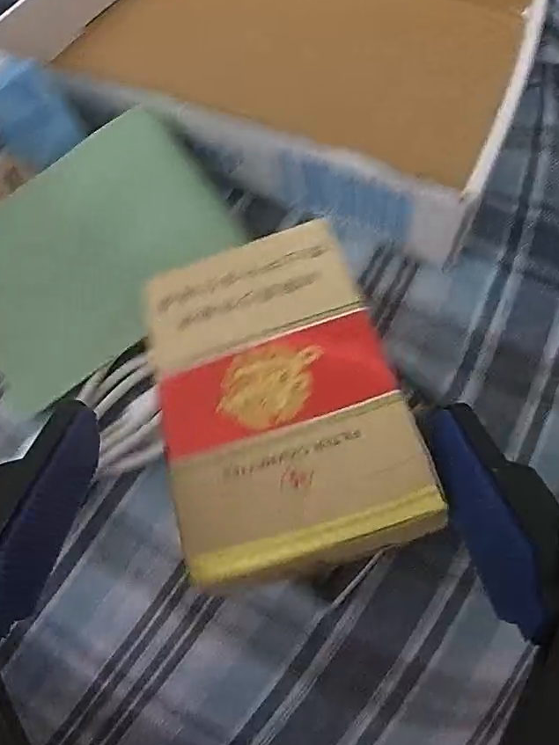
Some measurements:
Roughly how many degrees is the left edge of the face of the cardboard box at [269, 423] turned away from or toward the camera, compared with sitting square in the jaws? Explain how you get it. Normal (right, down, forward): (-0.12, -0.42, -0.90)
Line between the fingertips: (1.00, 0.00, 0.04)
Result: Away by 9 degrees
